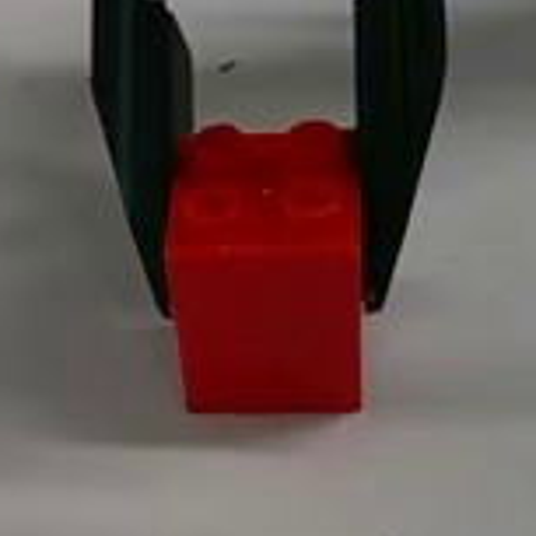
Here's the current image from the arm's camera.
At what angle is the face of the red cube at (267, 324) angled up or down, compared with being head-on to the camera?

Down by 36°.

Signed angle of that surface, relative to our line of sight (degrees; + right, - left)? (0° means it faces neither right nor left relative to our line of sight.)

-1

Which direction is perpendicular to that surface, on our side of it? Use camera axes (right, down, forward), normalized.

x=-0.02, y=0.55, z=-0.83

